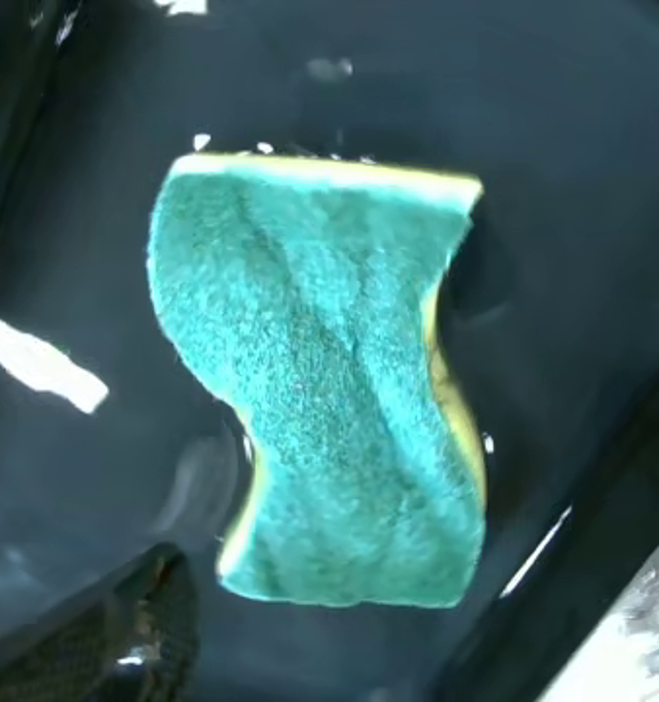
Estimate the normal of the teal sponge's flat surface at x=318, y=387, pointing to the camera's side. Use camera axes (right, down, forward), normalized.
[-0.07, 0.34, -0.94]
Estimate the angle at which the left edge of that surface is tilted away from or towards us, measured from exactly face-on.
Away by 5 deg
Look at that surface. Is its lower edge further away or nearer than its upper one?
Further away
